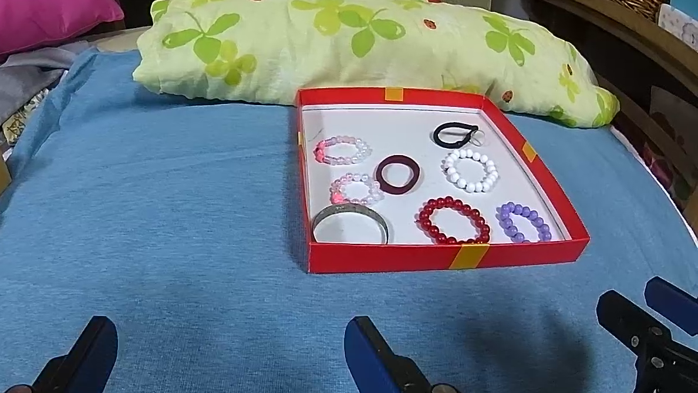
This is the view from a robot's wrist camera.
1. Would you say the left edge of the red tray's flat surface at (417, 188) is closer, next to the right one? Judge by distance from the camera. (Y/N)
Y
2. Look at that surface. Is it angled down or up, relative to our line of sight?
Up.
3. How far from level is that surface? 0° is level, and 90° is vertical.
1°.
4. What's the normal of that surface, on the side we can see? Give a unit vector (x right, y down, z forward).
[0.08, -0.76, -0.64]
